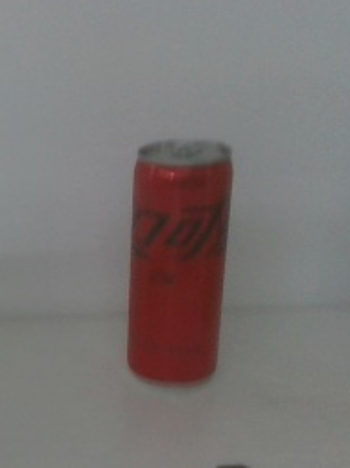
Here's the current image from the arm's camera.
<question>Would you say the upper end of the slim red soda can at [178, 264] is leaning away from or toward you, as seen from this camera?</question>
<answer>toward</answer>
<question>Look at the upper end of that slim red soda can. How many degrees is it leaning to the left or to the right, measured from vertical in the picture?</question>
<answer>3 degrees right</answer>
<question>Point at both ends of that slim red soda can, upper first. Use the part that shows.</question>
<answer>[185, 142] and [172, 382]</answer>
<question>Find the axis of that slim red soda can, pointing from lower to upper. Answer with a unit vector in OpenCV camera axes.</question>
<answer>(0.03, -0.92, -0.39)</answer>
